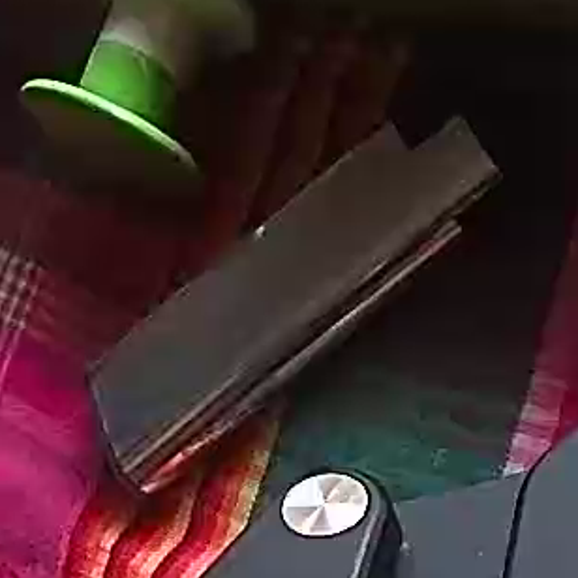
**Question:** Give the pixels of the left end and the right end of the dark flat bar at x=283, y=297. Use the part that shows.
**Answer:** x=102, y=464 and x=474, y=131

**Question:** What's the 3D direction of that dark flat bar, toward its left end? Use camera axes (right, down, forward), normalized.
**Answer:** [-0.74, 0.63, 0.25]

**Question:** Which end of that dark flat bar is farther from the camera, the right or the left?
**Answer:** left

